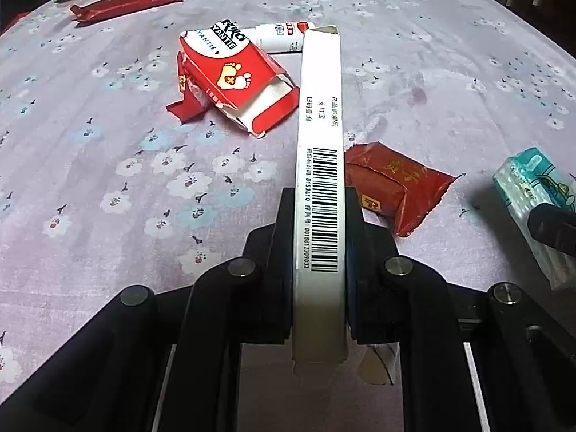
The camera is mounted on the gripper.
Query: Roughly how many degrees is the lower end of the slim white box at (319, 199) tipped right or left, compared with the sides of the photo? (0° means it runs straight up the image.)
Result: 0°
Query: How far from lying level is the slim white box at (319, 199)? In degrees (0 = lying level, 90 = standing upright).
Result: 22°
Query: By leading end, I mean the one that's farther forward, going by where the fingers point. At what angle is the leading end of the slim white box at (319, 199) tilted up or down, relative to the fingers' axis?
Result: 41° up
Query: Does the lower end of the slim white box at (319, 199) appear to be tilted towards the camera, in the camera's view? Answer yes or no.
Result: yes
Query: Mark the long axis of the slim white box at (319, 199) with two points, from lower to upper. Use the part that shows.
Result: (319, 370) and (320, 25)
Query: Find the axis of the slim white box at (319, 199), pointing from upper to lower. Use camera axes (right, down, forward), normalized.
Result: x=-0.04, y=0.96, z=-0.27
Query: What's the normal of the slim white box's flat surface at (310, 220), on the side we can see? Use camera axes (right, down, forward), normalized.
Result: x=0.01, y=-0.27, z=-0.96
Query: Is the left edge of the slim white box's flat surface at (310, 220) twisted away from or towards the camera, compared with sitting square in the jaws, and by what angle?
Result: 5° towards the camera
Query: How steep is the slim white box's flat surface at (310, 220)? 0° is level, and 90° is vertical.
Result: 22°
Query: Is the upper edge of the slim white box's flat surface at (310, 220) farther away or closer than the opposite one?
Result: farther away
